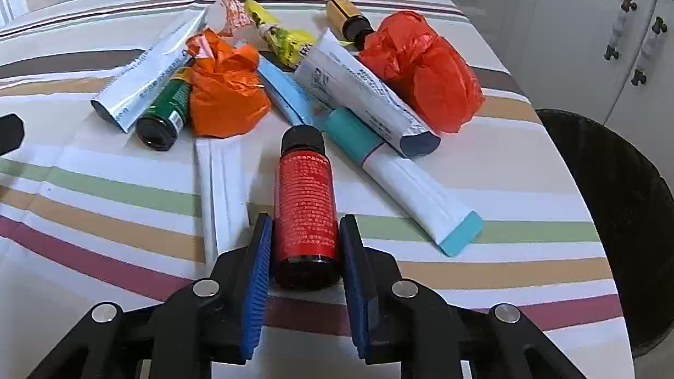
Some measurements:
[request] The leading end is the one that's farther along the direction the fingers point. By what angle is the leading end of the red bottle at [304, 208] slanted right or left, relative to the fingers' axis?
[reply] 4° left
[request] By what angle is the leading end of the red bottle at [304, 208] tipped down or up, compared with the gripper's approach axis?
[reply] 25° up
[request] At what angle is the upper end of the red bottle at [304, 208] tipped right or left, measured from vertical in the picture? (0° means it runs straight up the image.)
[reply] 4° left
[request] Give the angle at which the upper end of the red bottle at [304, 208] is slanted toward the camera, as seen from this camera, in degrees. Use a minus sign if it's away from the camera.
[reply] -42
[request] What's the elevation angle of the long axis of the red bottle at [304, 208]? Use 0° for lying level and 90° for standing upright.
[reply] 3°
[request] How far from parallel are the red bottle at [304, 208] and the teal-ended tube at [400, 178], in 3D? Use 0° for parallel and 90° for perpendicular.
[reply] 38°
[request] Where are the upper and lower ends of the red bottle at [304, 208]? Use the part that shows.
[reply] [298, 125] and [311, 291]
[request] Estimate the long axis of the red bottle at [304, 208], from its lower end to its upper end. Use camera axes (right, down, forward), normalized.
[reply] x=-0.12, y=-0.74, z=0.66
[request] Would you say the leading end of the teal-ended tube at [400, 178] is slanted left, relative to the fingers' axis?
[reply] yes
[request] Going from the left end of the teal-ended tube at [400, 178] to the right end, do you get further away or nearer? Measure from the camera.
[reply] nearer
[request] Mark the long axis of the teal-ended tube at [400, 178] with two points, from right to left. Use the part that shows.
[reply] [471, 243] and [328, 115]
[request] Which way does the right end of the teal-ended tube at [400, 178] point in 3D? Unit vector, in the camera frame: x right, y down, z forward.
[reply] x=0.67, y=0.67, z=-0.33
